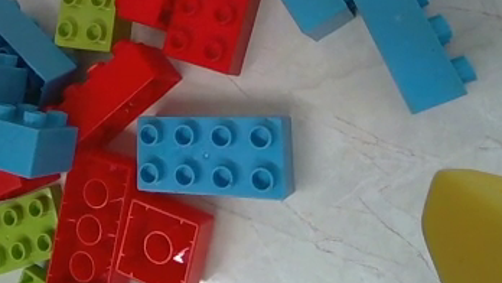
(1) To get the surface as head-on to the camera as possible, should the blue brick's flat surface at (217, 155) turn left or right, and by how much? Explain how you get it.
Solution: Normal (right, down, forward): [-0.25, 0.06, -0.97]
Result: turn it right by 18°
